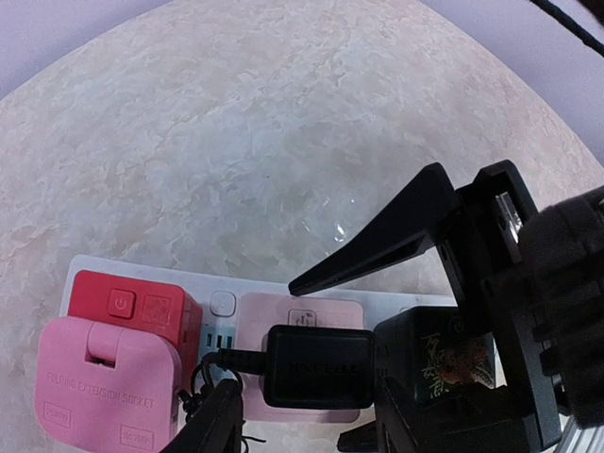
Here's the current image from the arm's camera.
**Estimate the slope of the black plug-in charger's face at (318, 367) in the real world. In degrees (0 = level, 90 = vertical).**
2 deg

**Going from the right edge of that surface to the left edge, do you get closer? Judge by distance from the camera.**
Yes

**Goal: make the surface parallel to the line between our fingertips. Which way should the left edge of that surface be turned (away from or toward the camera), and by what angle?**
Turn it away from the camera by 10 deg

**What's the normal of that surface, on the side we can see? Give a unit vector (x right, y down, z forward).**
x=0.15, y=-0.42, z=-0.90

